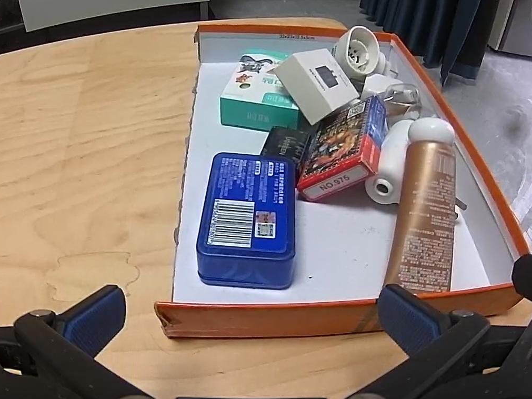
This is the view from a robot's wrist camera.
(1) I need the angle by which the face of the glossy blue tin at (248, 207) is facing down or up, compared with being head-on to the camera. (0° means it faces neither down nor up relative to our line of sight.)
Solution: up by 40°
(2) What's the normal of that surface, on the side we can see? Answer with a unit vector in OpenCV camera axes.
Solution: (0.07, -0.66, -0.75)
